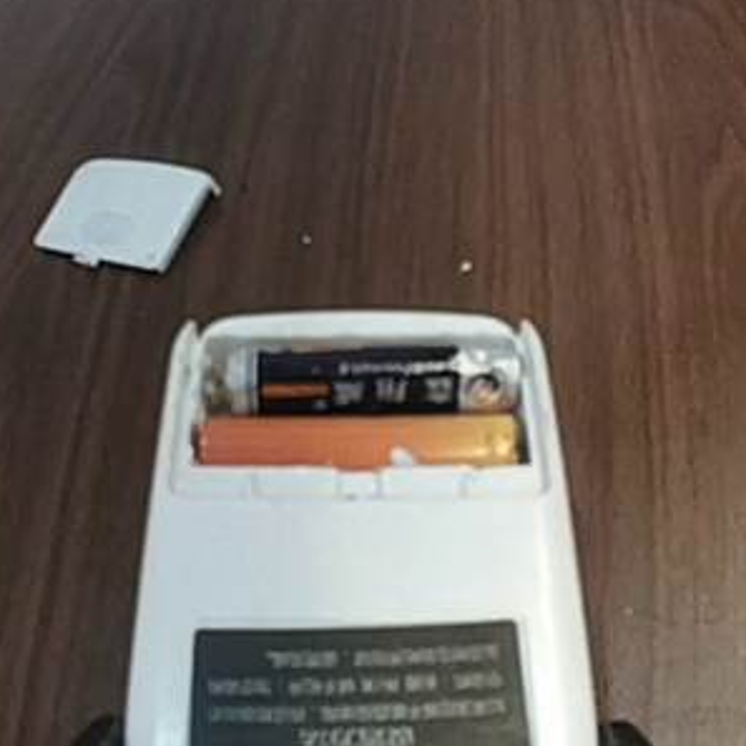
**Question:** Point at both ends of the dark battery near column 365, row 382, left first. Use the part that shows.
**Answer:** column 209, row 382 and column 521, row 381

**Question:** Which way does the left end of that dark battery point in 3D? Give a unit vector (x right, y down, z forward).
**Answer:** (-1.00, 0.00, 0.00)

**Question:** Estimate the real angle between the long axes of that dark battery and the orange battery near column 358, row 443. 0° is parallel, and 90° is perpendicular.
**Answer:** 2°

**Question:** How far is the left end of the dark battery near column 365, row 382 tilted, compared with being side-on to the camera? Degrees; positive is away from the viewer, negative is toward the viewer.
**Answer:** 1

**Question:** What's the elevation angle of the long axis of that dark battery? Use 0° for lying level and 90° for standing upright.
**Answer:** 11°

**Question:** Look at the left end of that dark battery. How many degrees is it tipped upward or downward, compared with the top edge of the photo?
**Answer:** 0°

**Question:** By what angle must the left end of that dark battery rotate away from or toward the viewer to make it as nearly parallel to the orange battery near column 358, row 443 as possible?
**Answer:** Turn it 2° toward the viewer

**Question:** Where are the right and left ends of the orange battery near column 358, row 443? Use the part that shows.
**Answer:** column 518, row 438 and column 197, row 444

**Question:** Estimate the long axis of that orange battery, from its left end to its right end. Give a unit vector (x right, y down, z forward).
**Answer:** (1.00, -0.02, 0.03)

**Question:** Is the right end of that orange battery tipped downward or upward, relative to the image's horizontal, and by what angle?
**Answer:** 1° upward

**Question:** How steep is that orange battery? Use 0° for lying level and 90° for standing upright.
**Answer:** 12°

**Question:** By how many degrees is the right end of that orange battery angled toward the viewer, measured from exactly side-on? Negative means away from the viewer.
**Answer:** -1

